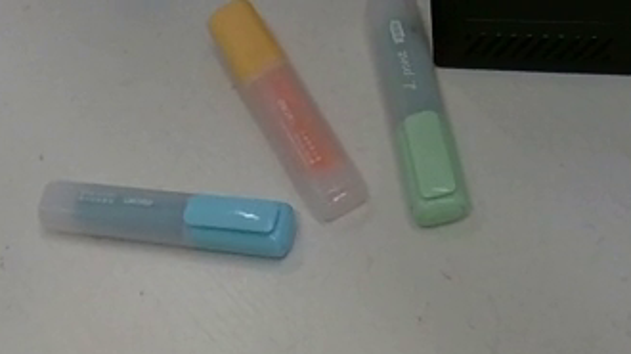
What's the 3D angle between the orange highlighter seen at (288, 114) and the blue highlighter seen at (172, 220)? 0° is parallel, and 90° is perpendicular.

50°

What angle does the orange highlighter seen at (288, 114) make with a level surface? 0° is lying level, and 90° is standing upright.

5°

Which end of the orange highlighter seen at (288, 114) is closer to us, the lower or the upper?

lower

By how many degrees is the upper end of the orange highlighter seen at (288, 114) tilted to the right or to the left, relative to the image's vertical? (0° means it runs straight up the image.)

30° left

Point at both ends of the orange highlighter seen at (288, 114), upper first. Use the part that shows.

(225, 4) and (345, 213)

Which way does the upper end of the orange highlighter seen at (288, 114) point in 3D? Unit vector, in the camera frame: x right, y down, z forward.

[-0.44, -0.73, 0.52]

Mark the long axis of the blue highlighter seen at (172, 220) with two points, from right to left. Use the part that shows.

(295, 233) and (41, 206)

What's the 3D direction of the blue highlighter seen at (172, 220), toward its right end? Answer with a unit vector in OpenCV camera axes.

[0.94, 0.08, -0.34]

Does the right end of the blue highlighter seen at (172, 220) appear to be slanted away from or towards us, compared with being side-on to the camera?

towards

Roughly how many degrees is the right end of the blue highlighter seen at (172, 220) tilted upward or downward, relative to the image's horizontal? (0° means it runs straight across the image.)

6° down

